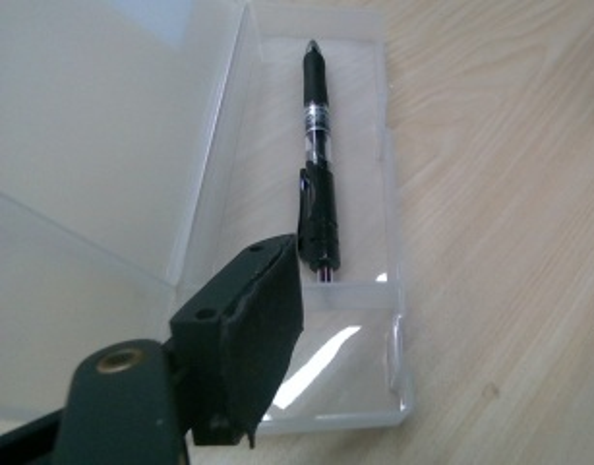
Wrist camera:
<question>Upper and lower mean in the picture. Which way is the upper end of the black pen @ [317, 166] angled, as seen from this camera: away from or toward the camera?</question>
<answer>away</answer>
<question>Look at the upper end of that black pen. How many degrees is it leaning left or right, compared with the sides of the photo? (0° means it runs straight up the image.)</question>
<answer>left by 1°</answer>
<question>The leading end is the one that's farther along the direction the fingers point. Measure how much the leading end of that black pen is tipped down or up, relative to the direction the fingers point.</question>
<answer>up by 42°</answer>
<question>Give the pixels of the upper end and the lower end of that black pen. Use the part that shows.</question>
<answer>[314, 41] and [320, 282]</answer>
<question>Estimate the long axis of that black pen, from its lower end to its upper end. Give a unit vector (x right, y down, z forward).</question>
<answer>[0.01, -0.85, 0.52]</answer>
